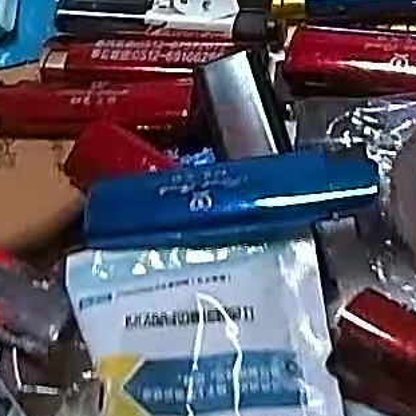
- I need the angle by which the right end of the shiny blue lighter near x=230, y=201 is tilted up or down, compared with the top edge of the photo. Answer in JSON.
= {"direction": "up", "degrees": 8}
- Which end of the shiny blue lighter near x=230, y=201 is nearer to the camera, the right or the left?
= The right end
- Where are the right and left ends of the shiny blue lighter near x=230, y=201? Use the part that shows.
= x=378, y=178 and x=81, y=221
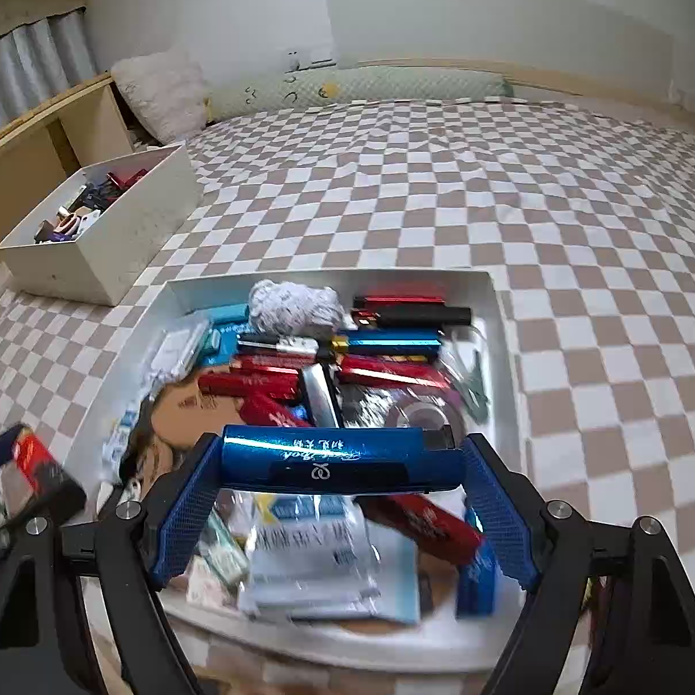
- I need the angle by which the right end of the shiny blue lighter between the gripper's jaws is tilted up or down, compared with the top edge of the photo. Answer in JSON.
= {"direction": "down", "degrees": 1}
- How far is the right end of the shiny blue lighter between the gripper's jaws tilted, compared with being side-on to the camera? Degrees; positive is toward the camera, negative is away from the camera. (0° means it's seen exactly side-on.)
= -4
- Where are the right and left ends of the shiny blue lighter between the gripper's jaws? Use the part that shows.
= x=464, y=459 and x=221, y=456
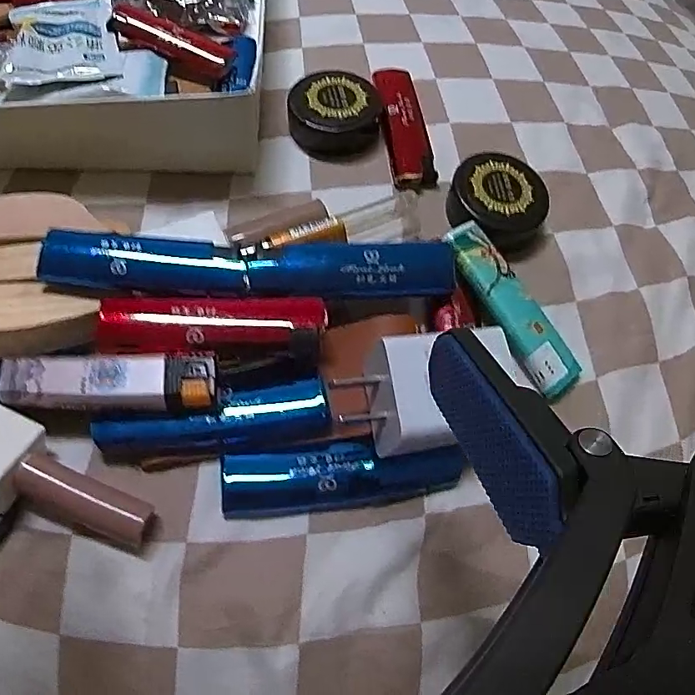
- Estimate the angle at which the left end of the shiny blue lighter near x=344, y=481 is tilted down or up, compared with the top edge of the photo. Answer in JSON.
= {"direction": "down", "degrees": 5}
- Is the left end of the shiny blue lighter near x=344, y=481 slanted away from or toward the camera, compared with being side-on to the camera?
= Toward
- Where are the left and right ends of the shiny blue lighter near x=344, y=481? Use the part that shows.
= x=221, y=485 and x=465, y=465
